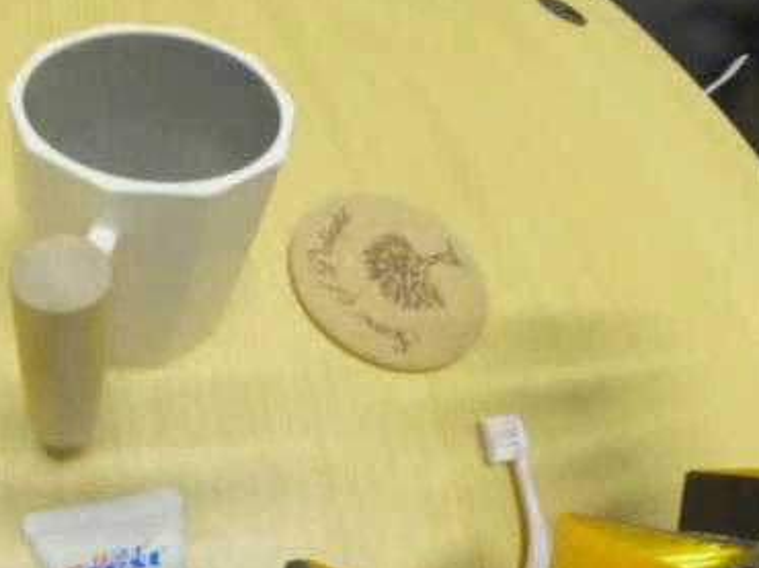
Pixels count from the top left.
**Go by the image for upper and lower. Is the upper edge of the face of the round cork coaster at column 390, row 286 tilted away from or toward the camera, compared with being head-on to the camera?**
away from the camera

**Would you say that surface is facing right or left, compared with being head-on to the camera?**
right

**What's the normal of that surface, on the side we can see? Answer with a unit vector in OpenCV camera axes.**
x=0.36, y=-0.59, z=-0.72

